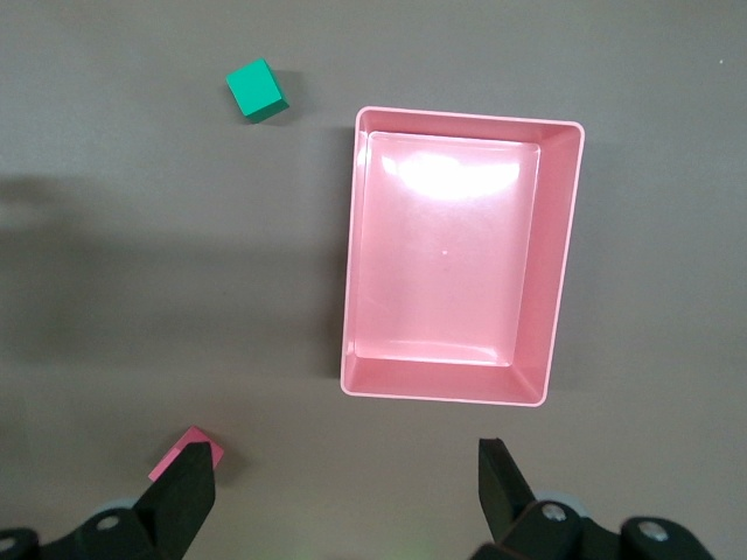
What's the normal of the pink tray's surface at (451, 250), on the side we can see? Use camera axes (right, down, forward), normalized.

x=-0.02, y=0.19, z=-0.98

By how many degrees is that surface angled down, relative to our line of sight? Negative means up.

7

